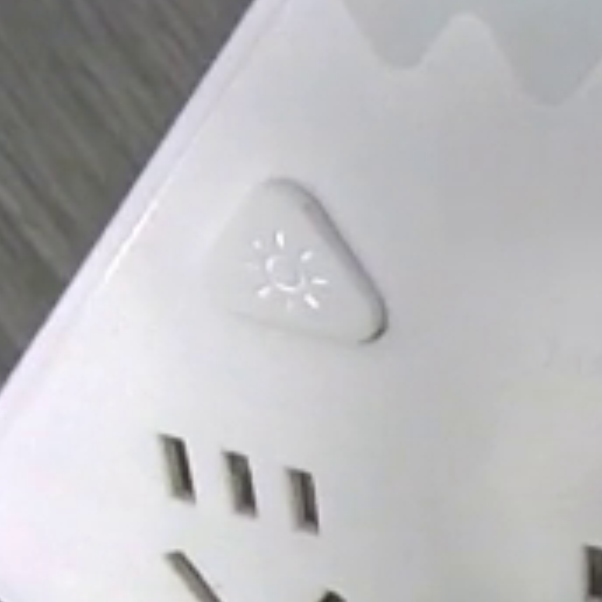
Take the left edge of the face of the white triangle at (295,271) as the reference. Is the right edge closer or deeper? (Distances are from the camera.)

closer

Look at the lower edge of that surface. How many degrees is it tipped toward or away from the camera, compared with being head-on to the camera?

away by 15°

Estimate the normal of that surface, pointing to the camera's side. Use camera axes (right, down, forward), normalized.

x=-0.50, y=0.24, z=-0.83

